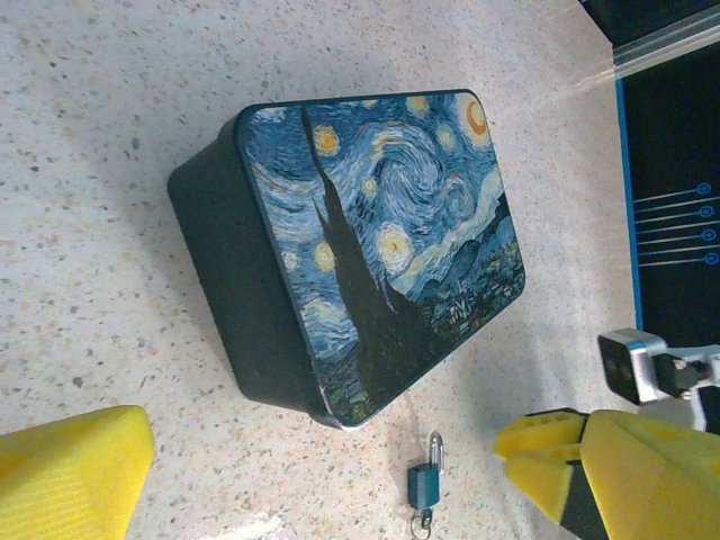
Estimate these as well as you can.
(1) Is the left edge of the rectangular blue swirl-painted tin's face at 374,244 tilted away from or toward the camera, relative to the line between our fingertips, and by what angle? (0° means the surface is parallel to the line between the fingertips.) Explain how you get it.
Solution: Normal (right, down, forward): (0.67, -0.10, -0.74)
Line between the fingertips: (1.00, 0.00, -0.02)
Result: 43 deg toward the camera
